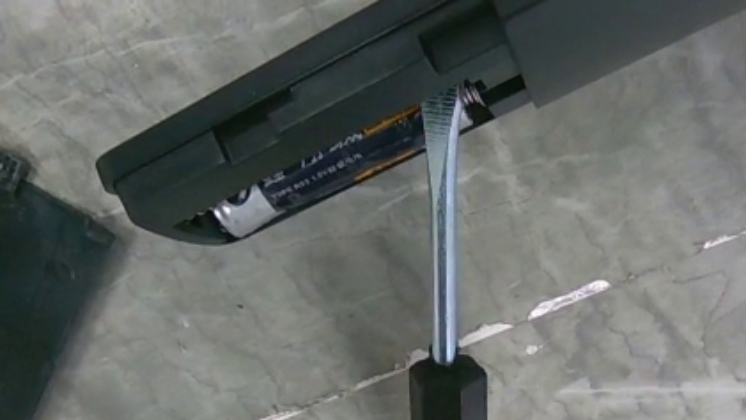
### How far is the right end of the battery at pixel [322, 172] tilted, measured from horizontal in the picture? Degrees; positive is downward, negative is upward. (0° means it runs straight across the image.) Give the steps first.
Ends: right [425, 122]; left [218, 223]
Result: -26

